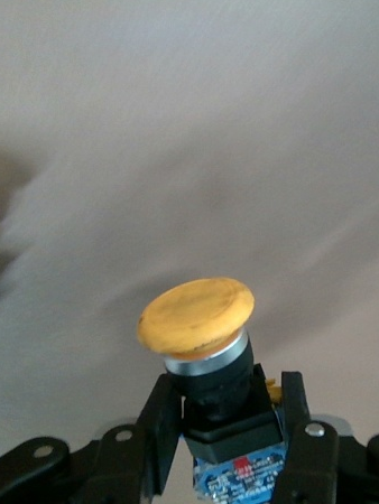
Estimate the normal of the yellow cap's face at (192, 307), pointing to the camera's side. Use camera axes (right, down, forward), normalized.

x=-0.28, y=-0.87, z=-0.40

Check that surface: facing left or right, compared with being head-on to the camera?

Left.

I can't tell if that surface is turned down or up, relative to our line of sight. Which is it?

Up.

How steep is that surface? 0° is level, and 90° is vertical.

88°.

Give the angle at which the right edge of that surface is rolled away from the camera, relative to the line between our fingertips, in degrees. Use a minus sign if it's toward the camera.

-12

